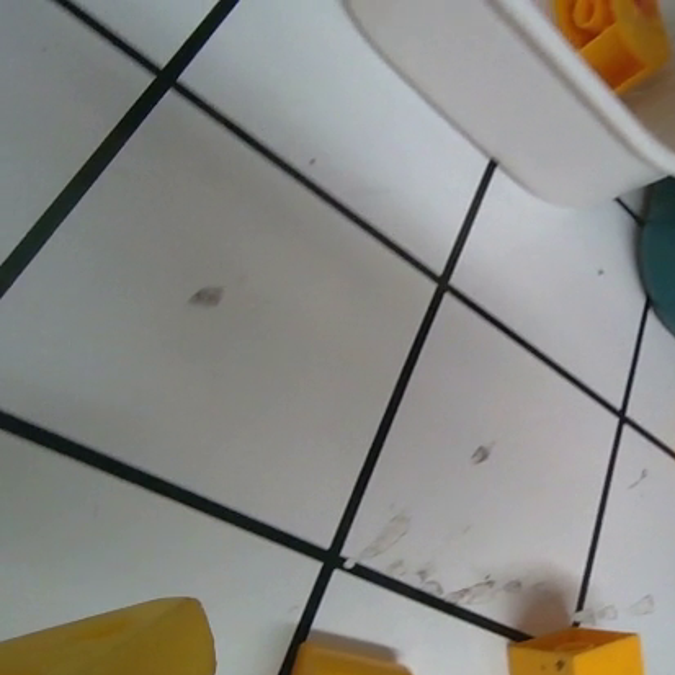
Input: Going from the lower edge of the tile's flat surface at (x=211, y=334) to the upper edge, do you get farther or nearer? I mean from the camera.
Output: farther
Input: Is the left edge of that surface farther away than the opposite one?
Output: no
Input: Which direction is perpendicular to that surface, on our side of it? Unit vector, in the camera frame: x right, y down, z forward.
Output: [0.43, -0.26, -0.87]
